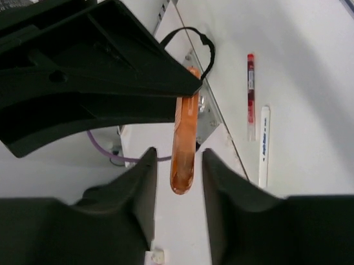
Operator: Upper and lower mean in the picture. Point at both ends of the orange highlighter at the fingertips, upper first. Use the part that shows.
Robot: <188, 92> and <180, 194>
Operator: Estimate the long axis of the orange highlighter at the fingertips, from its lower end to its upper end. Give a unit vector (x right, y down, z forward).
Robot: [0.09, -0.90, 0.42]
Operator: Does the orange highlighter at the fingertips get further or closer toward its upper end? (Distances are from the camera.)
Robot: further
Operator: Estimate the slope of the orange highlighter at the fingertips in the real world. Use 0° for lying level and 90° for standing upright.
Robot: 16°
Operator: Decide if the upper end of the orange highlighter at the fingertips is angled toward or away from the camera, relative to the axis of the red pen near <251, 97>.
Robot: away from the camera
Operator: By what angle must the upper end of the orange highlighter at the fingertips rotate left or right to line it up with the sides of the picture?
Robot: turn it 4° left
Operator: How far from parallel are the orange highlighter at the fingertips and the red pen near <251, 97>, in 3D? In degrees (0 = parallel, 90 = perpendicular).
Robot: 29°
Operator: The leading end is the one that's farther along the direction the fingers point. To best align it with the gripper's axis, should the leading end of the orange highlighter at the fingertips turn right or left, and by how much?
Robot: turn it 5° left
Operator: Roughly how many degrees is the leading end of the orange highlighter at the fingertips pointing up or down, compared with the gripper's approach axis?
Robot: 12° up
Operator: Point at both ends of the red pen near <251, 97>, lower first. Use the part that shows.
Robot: <251, 140> and <250, 53>
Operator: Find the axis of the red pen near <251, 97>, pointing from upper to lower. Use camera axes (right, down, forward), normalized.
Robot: [0.01, 1.00, 0.05]
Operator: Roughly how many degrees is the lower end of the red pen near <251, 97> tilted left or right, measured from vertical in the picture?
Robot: 1° right
